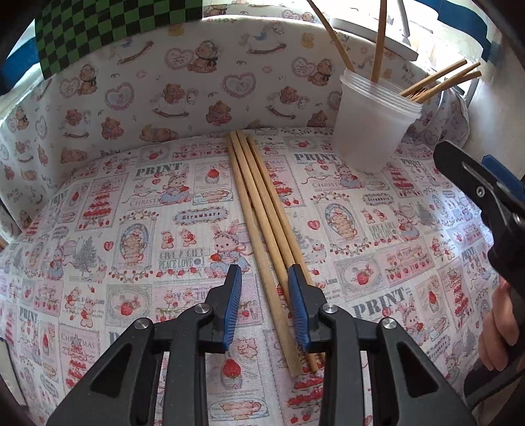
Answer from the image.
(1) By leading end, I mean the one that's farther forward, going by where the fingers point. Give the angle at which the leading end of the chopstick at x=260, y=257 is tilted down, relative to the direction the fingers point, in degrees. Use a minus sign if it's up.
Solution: -41
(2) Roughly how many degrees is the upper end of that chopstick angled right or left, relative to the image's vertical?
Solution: 16 degrees left.
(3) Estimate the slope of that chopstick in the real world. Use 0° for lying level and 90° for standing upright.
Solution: 0 degrees.
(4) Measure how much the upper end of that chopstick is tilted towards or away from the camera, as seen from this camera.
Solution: 33 degrees away.
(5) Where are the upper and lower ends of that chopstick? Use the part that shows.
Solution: x=227, y=136 and x=296, y=375
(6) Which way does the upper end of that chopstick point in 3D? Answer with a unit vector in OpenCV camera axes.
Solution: x=-0.26, y=-0.79, z=0.55
